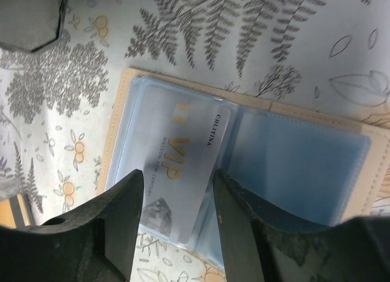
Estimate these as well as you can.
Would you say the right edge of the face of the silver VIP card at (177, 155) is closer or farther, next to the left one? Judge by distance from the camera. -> closer
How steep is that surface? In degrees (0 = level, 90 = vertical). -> 2°
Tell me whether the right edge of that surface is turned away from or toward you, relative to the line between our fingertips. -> toward
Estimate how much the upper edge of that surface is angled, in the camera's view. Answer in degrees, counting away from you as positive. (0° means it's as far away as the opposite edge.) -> -4
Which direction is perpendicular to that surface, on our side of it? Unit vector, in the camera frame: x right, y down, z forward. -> (-0.33, 0.01, -0.94)
